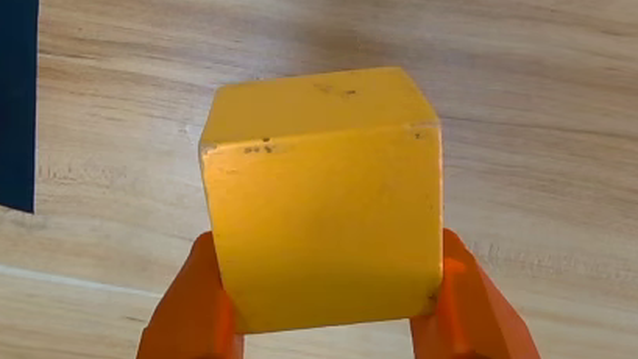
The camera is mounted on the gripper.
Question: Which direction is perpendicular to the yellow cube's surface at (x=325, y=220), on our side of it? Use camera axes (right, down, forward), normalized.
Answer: (0.04, 0.37, -0.93)

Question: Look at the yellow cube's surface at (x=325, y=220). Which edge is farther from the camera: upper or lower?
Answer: the lower edge

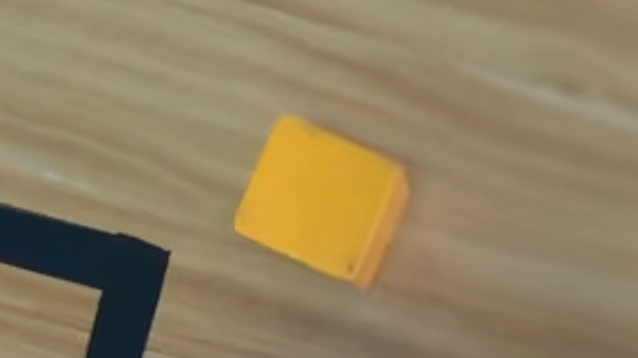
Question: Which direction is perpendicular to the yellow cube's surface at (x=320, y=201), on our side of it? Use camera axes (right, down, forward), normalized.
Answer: (-0.17, -0.25, -0.95)

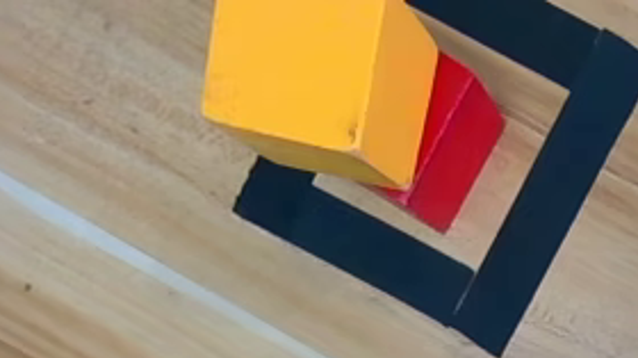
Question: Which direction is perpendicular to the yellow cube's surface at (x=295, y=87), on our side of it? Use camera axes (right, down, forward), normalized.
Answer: (-0.42, -0.19, -0.89)

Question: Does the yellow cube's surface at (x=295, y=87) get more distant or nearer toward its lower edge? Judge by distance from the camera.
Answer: nearer

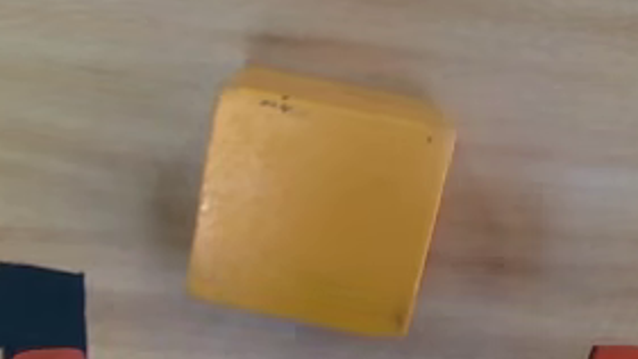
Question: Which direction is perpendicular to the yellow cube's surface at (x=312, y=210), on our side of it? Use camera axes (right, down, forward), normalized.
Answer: (-0.07, 0.18, -0.98)

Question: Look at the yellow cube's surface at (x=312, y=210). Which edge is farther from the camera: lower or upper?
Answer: the lower edge

